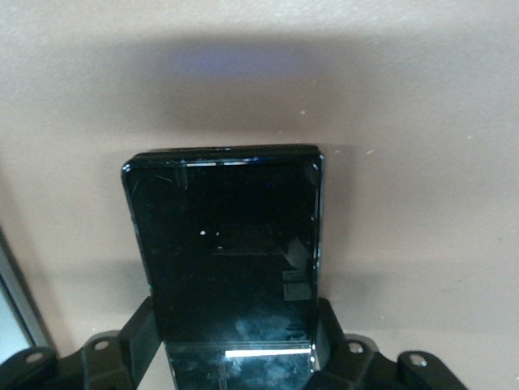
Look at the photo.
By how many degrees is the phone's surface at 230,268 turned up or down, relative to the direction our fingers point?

down by 17 degrees

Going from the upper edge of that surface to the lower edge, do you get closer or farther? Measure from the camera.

farther

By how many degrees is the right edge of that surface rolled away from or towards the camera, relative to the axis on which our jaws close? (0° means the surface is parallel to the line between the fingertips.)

towards the camera by 3 degrees

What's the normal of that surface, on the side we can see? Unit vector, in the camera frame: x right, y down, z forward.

(-0.04, 0.40, -0.92)

